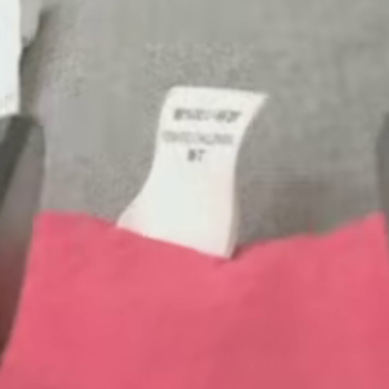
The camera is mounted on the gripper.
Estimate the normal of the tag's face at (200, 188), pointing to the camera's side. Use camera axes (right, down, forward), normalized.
[-0.68, -0.25, -0.69]

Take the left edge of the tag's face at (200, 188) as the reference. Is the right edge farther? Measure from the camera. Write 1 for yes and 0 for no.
0

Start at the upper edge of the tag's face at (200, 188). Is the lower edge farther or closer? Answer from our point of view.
closer

